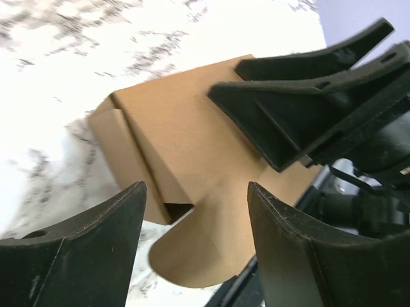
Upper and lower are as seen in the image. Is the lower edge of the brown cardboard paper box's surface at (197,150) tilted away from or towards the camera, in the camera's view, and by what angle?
Towards by 30°.
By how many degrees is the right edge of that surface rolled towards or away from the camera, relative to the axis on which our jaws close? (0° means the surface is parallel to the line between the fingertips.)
Away by 28°.
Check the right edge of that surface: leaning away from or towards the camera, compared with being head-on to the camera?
Away.
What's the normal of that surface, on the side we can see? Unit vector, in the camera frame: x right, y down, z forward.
x=0.46, y=-0.44, z=-0.77
